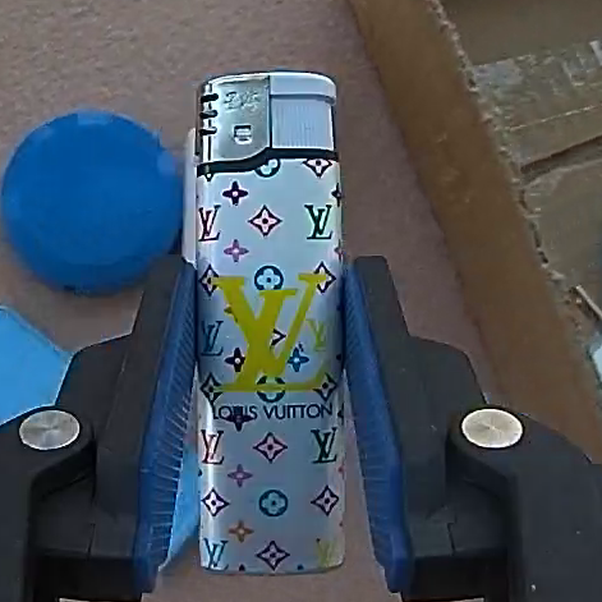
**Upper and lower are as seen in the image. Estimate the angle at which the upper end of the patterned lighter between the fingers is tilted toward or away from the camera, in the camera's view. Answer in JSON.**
{"direction": "toward", "degrees": 2}

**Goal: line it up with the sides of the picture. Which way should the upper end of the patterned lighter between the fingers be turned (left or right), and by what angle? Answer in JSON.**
{"turn": "right", "degrees": 2}

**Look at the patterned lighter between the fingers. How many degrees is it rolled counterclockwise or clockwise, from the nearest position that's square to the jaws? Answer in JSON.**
{"direction": "counterclockwise", "degrees": 2}

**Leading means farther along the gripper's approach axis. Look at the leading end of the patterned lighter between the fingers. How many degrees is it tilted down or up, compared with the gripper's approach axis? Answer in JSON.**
{"direction": "up", "degrees": 58}

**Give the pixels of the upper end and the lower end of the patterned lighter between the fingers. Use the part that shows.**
x=260, y=72 and x=274, y=573

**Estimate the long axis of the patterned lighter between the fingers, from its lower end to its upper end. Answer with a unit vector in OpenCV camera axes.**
[-0.03, -1.00, 0.00]

